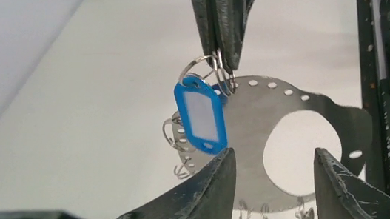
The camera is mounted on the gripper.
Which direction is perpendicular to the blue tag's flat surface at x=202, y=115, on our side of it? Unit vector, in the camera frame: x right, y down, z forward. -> [-0.51, 0.58, -0.63]
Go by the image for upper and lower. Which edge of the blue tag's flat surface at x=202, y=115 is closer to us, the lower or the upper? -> The upper edge.
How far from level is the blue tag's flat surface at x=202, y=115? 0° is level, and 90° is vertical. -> 72°.
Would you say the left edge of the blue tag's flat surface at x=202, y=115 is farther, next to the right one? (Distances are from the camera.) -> Yes.
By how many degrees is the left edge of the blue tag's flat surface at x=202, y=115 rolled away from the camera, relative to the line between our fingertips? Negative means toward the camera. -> 20
